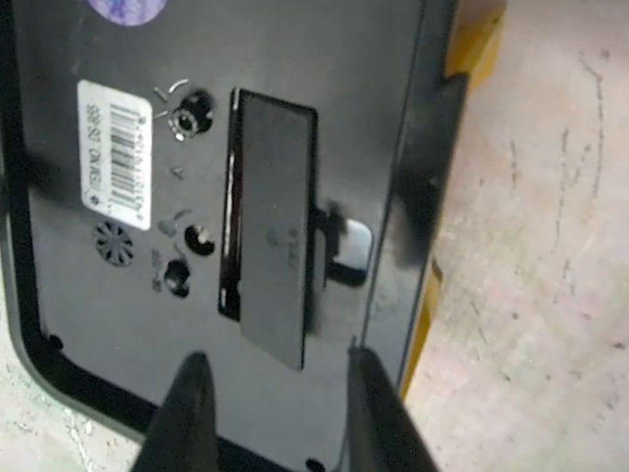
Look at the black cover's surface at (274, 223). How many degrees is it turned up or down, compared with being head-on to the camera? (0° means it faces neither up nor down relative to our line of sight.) Down by 34 degrees.
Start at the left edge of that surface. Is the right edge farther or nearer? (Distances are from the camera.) Nearer.
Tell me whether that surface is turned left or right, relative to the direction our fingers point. Left.
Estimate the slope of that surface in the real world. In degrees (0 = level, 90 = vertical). 2 degrees.
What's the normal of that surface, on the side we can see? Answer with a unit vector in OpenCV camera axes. [-0.33, 0.53, -0.78]
